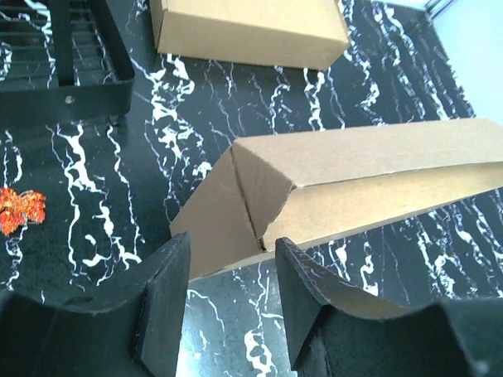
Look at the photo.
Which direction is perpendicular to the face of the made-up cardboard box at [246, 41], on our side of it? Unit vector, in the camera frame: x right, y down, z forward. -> (0.21, 0.92, -0.33)
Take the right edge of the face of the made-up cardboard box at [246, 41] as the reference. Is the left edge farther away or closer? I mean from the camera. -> Closer
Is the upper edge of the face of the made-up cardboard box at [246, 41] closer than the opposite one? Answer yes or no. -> Yes
